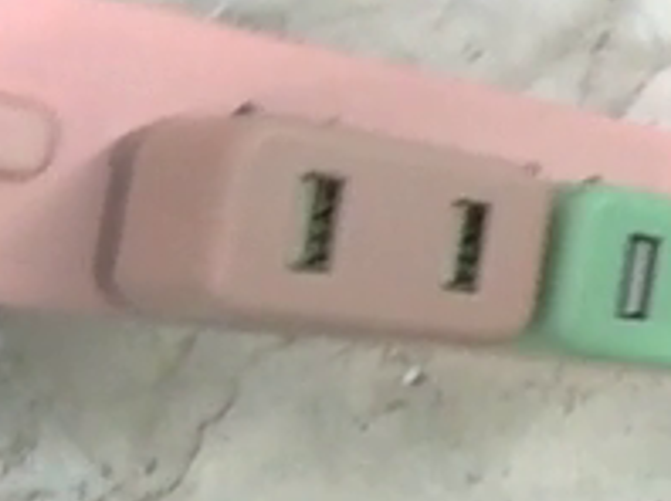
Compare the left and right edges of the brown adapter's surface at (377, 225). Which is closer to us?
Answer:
Left.
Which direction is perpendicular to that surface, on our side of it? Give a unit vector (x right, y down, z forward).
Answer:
x=0.32, y=0.01, z=-0.95
